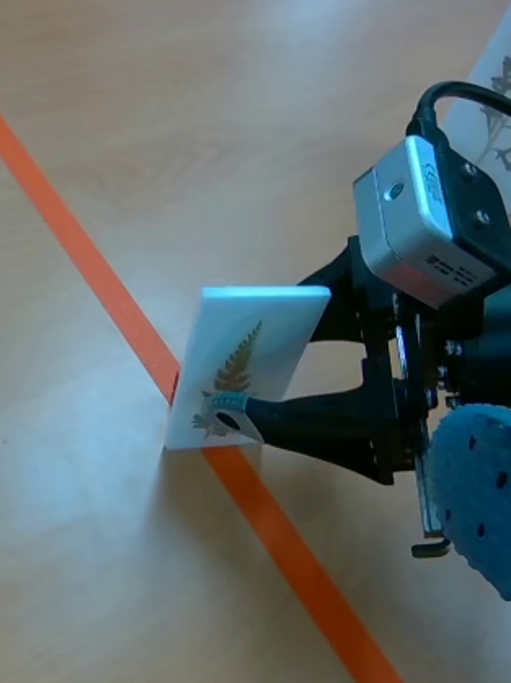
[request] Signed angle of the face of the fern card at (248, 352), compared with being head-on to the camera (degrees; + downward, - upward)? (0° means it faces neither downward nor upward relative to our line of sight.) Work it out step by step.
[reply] Normal (right, down, forward): [0.25, 0.73, -0.64]
Result: 50
